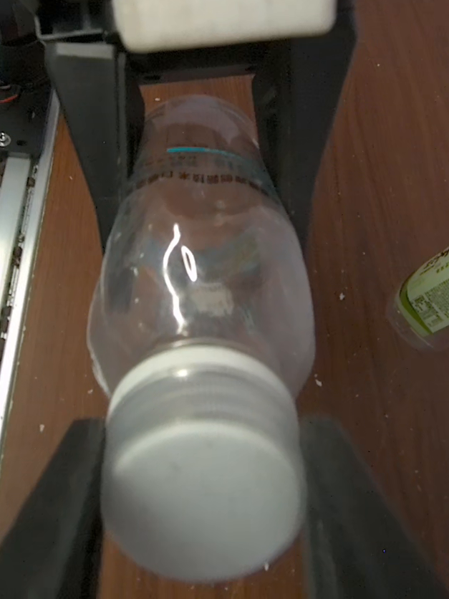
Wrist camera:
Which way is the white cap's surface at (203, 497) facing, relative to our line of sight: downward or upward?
down
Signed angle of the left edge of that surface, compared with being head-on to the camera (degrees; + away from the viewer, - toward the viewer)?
-1
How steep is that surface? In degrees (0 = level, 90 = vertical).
48°
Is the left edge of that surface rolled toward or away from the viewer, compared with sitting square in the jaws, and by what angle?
away by 1°
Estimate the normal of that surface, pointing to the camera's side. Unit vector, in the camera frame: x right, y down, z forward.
[0.06, 0.47, -0.88]
